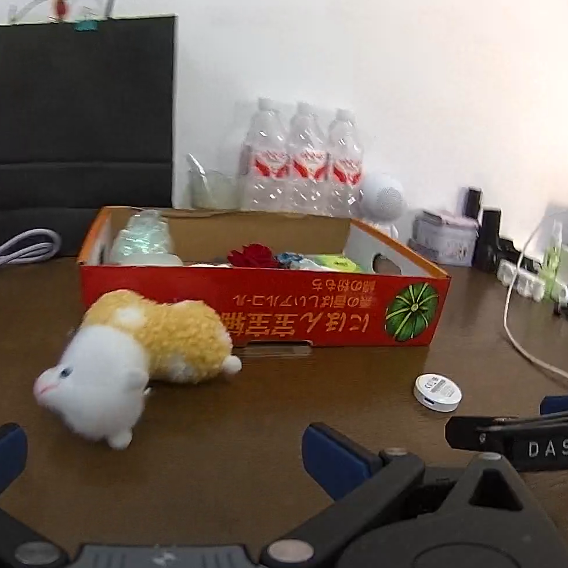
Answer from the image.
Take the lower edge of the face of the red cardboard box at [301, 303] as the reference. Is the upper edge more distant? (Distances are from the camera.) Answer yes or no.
No.
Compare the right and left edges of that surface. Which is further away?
Right.
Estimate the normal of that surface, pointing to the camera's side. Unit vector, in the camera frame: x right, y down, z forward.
(0.28, 0.40, -0.87)
